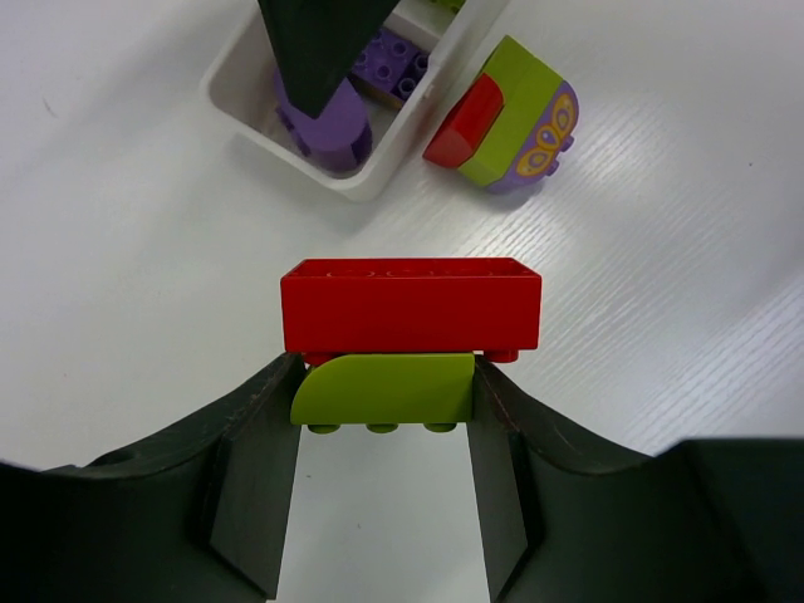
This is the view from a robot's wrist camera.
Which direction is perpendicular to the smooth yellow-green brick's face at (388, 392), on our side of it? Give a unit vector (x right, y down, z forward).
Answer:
[0.00, 0.22, -0.97]
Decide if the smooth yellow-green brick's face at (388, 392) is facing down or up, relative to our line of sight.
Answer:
Down.
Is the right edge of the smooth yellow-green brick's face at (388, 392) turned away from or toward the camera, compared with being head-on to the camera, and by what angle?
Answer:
Toward by 1 deg.
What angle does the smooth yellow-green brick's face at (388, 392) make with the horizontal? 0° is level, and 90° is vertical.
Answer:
19 deg.
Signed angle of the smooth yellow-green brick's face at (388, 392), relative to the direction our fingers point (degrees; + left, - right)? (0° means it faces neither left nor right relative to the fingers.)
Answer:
-1
